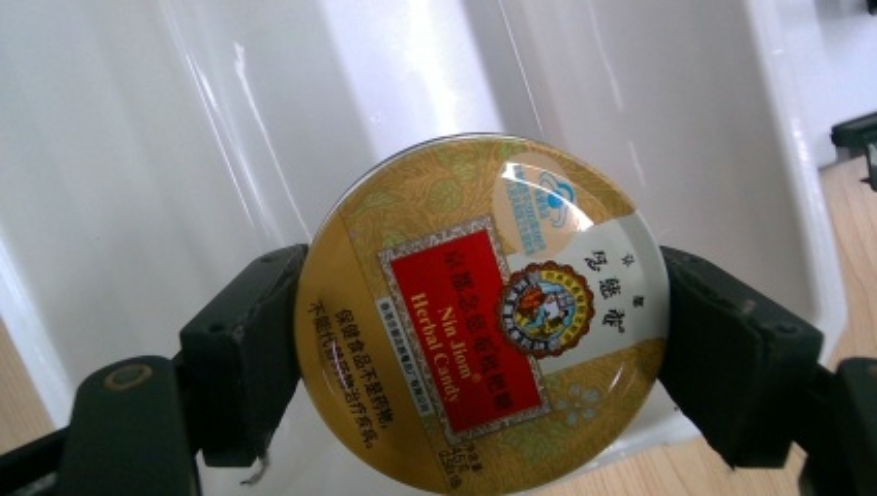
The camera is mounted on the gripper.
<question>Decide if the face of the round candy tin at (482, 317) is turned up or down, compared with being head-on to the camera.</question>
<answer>down</answer>
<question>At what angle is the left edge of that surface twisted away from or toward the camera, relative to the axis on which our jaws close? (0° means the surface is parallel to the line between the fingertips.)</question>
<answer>1° toward</answer>
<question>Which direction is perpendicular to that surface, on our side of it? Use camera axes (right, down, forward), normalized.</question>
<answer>[0.03, 0.16, -0.99]</answer>
